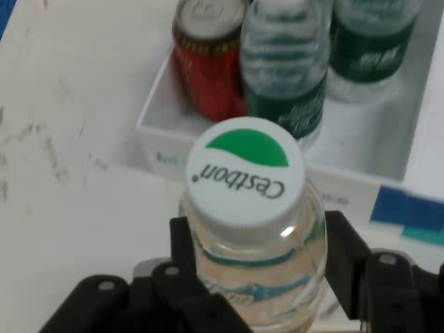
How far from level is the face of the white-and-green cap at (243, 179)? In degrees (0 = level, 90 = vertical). 2 degrees.
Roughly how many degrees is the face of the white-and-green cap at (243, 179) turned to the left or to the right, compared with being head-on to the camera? To the left by 6 degrees.
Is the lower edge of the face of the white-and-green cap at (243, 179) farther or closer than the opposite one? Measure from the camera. Closer.
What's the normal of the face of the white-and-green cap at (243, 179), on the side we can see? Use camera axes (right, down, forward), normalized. [-0.13, -0.48, -0.87]
